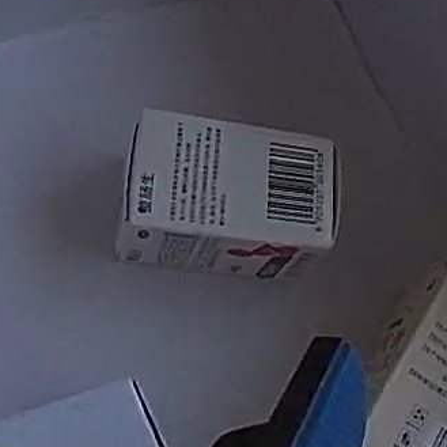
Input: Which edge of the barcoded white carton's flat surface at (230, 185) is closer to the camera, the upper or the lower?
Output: Lower
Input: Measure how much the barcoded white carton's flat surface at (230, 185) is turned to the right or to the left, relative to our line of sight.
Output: Right by 12 degrees
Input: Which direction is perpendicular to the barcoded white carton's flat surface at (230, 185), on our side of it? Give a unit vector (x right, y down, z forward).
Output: x=0.19, y=-0.33, z=-0.93
